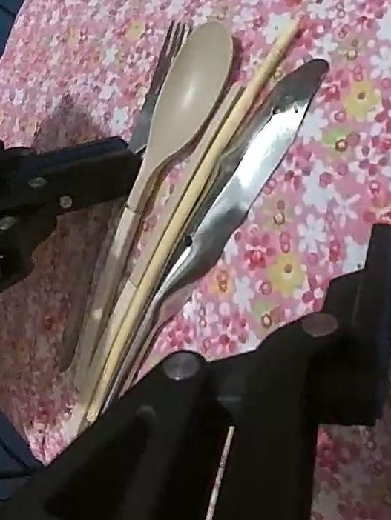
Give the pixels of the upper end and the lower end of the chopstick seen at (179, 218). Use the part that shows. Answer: (298, 21) and (89, 424)
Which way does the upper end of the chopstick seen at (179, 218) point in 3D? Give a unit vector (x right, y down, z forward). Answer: (0.46, -0.85, -0.26)
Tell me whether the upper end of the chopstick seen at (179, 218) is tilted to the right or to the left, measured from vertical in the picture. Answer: To the right.
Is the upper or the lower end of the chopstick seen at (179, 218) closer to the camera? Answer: The upper end.
